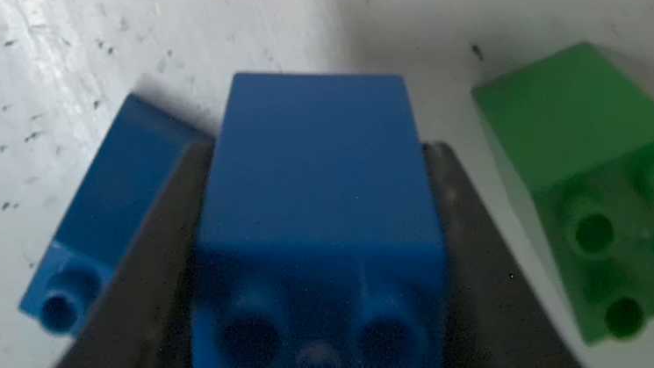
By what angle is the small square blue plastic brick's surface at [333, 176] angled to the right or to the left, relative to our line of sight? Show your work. Normal (right, down, forward): x=0.00, y=-0.80, z=-0.60
Result: 0 deg
